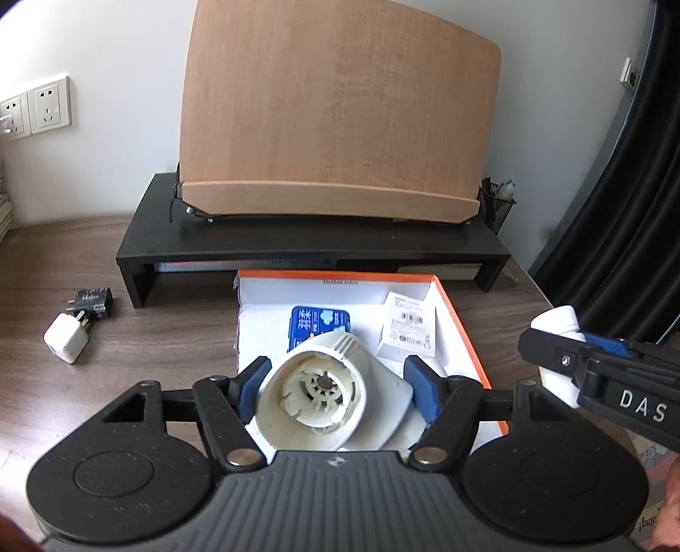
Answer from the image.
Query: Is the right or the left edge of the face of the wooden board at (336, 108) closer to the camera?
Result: Left
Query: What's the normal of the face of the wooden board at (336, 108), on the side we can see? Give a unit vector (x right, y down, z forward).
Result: (0.28, 0.46, -0.84)
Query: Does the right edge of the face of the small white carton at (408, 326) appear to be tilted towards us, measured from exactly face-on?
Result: No
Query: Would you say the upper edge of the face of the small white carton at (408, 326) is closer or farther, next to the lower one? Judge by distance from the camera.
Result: Farther
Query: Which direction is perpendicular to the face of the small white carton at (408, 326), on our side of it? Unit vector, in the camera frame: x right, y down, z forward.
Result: (0.20, -0.73, -0.66)
